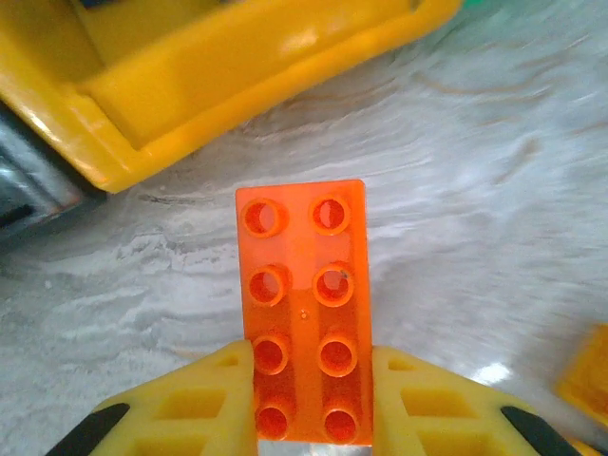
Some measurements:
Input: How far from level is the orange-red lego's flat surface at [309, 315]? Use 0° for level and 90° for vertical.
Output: 11°
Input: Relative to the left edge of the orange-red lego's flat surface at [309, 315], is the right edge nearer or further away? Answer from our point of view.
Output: nearer
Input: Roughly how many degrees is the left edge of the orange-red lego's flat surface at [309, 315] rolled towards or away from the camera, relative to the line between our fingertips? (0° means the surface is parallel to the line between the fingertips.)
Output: away by 8°
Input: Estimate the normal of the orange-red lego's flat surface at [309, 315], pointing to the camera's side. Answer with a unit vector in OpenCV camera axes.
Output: [-0.17, 0.01, -0.99]
